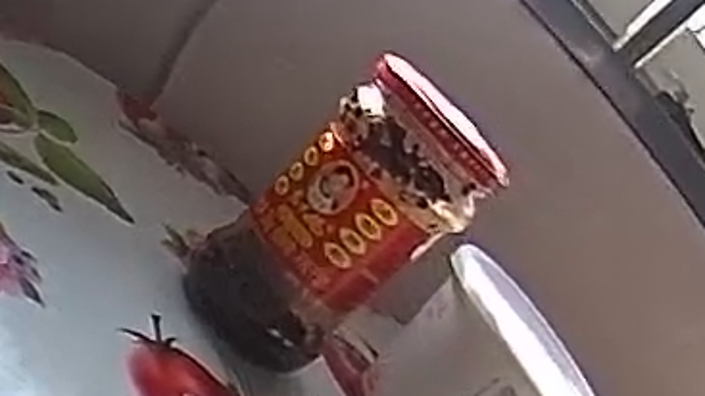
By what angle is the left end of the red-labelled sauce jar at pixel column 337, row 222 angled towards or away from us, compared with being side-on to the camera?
12° away from us
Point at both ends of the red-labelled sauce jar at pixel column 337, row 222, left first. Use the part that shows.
column 216, row 337 and column 456, row 108
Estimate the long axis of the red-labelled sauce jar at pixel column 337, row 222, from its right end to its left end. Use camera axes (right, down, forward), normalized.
[-0.71, 0.68, 0.18]
